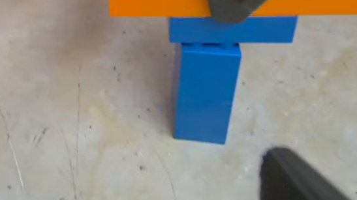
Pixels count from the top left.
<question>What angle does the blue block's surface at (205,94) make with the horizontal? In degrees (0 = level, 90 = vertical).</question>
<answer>90°</answer>
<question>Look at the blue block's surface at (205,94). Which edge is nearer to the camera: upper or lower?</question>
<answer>the upper edge</answer>
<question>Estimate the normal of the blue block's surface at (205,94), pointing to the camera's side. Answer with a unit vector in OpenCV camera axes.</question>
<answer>x=0.01, y=0.80, z=-0.61</answer>
